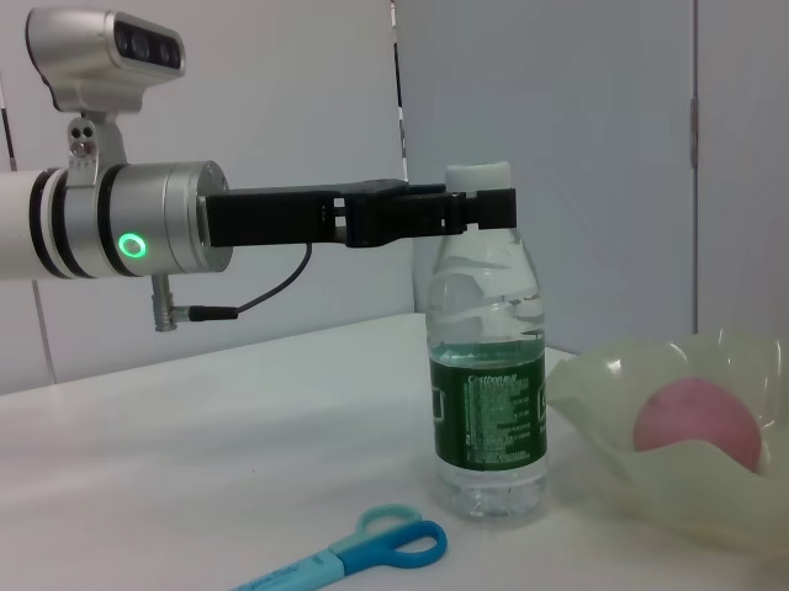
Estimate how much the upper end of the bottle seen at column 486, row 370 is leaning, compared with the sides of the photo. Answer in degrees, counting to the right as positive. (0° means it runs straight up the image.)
-3

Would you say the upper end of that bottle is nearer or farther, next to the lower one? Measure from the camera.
nearer

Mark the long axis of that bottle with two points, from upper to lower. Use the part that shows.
column 477, row 226 and column 495, row 520

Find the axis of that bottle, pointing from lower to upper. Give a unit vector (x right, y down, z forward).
[-0.07, -0.99, -0.09]

